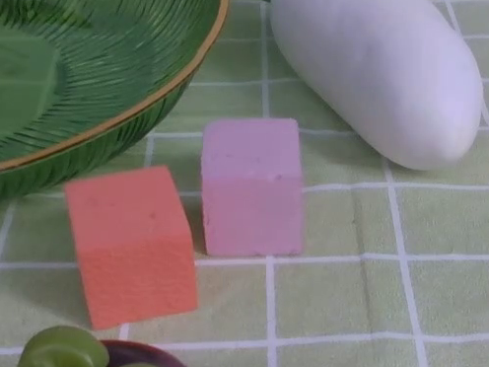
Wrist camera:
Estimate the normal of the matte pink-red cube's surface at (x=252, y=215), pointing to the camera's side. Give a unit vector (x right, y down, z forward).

x=0.02, y=0.61, z=-0.79

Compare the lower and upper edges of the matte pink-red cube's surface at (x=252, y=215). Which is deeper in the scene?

The lower edge

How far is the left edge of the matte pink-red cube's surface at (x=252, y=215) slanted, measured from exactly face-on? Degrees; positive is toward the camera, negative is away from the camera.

2

